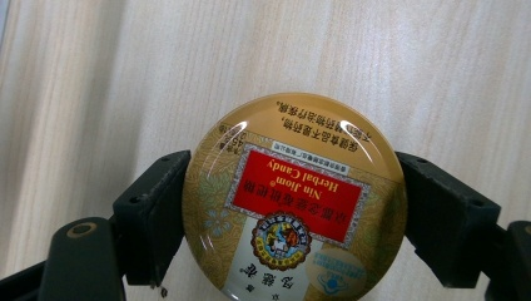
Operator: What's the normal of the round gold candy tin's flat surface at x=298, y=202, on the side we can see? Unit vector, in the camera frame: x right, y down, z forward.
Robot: (-0.03, 0.01, -1.00)
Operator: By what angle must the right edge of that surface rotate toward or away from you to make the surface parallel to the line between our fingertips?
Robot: turn it away from me by 2 degrees
